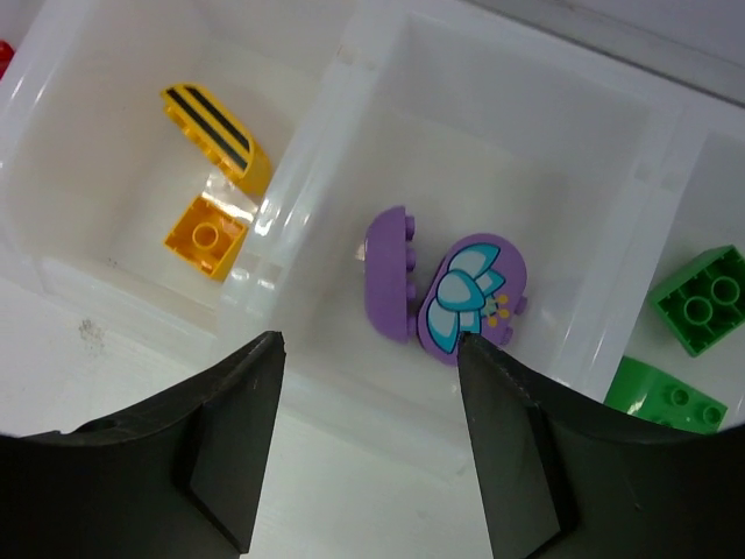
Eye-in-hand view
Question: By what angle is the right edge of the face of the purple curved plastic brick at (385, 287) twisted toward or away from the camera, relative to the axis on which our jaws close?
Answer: 7° toward the camera

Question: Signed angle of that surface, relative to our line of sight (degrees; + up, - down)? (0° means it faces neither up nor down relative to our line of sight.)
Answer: 1

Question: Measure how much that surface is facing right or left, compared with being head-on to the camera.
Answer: 6° left

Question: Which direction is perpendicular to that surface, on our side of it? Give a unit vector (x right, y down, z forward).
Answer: [-0.13, -0.03, -0.99]

